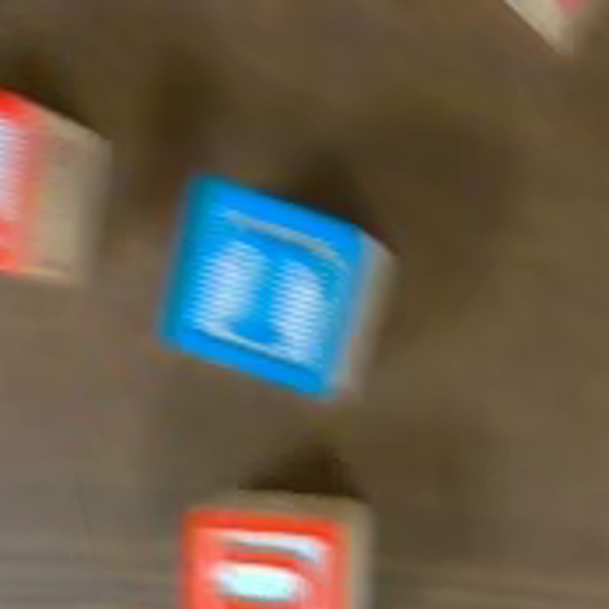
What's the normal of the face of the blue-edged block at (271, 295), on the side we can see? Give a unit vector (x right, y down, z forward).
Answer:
x=-0.19, y=-0.01, z=-0.98
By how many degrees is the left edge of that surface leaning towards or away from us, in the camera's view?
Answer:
13° away from us
